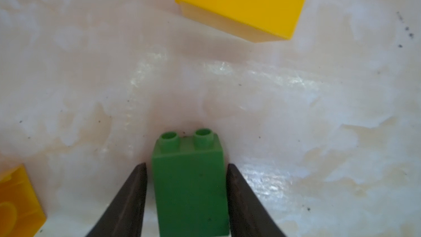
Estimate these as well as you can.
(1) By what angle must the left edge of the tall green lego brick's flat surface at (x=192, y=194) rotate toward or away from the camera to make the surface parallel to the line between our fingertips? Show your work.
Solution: Normal (right, down, forward): x=0.14, y=0.30, z=-0.94
Line between the fingertips: x=0.99, y=-0.02, z=0.12
Result: Turn it away from the camera by 1 degree
